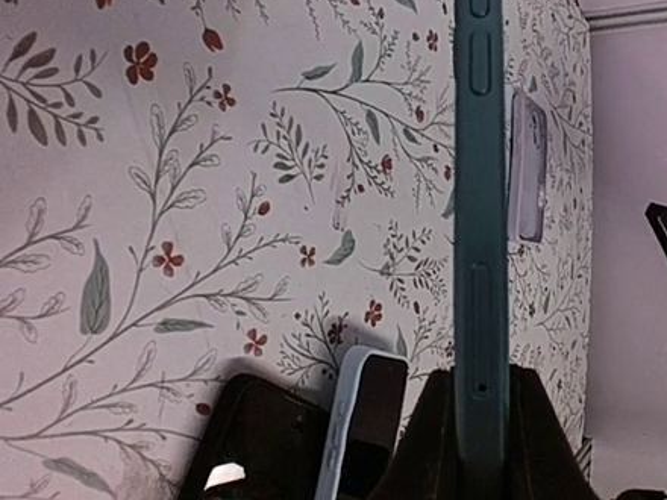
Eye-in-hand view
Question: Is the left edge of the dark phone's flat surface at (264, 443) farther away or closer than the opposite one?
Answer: closer

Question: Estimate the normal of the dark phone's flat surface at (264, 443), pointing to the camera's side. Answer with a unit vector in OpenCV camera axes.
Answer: [0.75, 0.06, -0.66]

